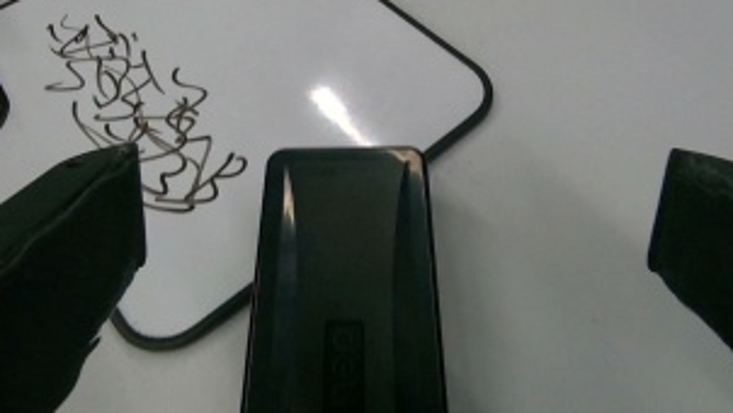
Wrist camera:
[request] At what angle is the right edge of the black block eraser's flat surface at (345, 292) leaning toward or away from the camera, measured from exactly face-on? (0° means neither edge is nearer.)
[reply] Toward by 4°.
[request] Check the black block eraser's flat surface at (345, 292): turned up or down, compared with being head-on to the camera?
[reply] Up.
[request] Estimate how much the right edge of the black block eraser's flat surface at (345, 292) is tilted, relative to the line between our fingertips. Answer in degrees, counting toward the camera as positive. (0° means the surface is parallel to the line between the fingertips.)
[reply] 5
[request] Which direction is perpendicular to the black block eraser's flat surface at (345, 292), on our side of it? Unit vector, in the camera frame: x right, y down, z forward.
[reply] (-0.04, -0.44, -0.90)
